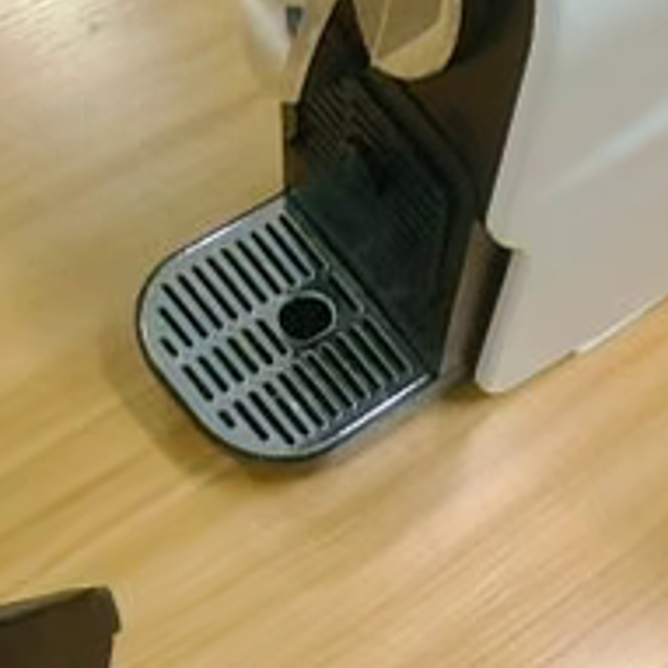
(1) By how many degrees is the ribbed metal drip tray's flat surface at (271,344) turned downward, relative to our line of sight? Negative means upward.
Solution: -29
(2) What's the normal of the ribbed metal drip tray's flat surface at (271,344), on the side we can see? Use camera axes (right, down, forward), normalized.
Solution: (0.09, -0.49, -0.87)
